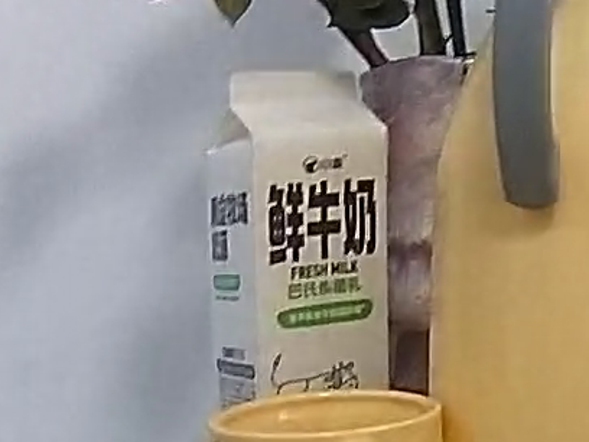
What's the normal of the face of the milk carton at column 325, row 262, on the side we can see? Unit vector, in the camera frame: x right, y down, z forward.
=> x=0.37, y=-0.04, z=-0.93
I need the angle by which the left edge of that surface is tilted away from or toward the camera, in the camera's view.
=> 23° toward the camera.
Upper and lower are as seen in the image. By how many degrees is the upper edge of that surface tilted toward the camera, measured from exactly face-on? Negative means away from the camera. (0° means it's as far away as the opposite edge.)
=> 0
